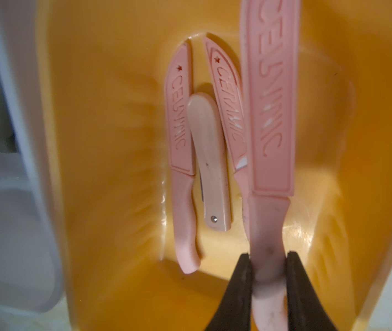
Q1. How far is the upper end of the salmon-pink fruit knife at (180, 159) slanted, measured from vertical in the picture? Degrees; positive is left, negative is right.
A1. 3

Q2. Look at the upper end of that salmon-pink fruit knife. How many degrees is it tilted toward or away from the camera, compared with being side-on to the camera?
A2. 16 degrees toward.

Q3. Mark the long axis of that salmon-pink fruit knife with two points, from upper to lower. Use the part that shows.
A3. (174, 40) and (186, 273)

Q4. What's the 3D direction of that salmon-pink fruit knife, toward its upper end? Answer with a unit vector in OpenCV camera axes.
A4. (-0.04, -0.97, -0.24)

